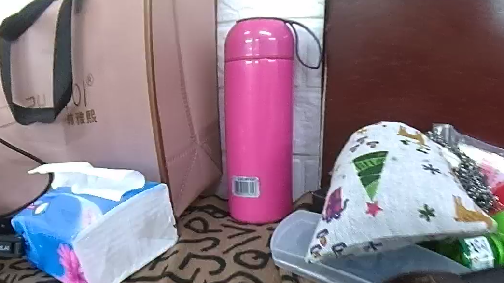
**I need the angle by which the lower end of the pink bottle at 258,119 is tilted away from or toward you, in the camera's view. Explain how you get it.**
Ends: lower 260,223; upper 259,18
Axis, upper to lower (right, down, forward): x=0.04, y=0.99, z=0.13
Result: 4 degrees away from me.

